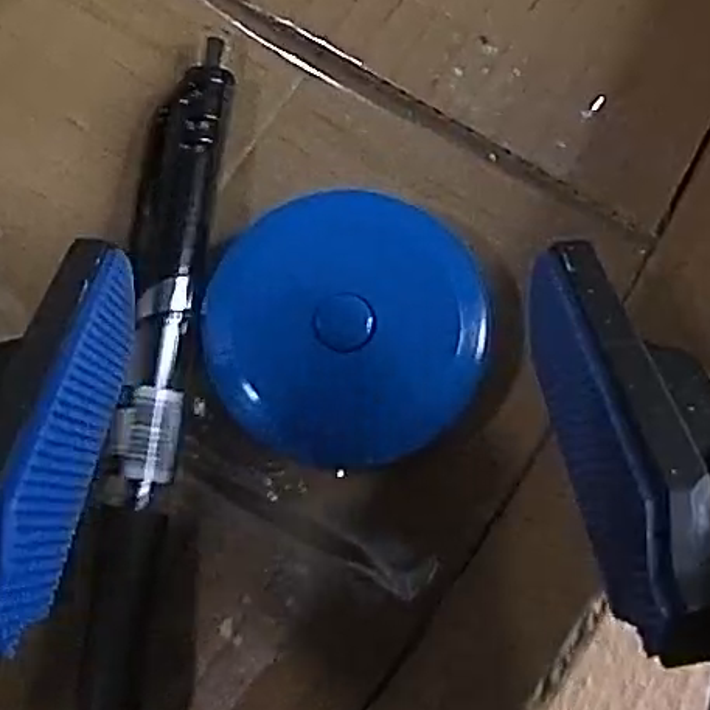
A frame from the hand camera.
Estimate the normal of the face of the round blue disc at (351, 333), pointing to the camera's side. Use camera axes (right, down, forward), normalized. (-0.01, -0.18, -0.98)
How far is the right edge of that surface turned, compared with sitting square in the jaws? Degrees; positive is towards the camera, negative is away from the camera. 2
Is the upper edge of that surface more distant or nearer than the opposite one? more distant
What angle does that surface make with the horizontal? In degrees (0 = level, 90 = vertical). 1 degree
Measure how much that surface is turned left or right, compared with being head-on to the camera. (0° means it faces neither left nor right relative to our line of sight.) left by 1 degree
